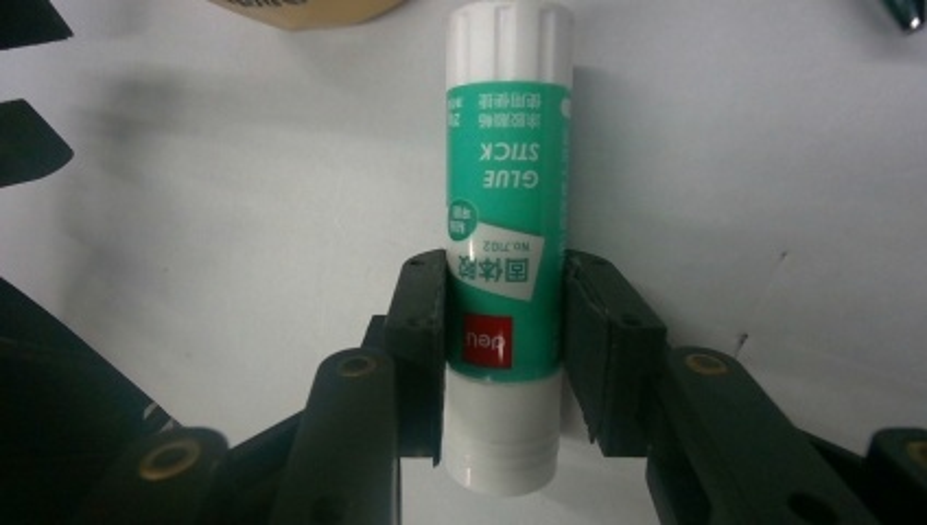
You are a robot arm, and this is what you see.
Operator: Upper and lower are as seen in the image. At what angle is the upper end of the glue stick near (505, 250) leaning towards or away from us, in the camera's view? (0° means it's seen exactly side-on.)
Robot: Towards by 13°.
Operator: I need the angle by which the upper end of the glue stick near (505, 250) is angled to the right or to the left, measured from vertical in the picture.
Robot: Right by 2°.
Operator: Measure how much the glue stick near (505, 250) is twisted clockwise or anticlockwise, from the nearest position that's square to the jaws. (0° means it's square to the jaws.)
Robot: Clockwise by 1°.
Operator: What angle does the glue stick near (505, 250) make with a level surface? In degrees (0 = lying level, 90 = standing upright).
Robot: 3°.
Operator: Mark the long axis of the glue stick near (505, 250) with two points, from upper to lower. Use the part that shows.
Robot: (515, 0) and (494, 494)
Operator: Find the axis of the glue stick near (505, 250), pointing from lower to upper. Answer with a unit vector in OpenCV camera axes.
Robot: x=0.02, y=-0.98, z=-0.20
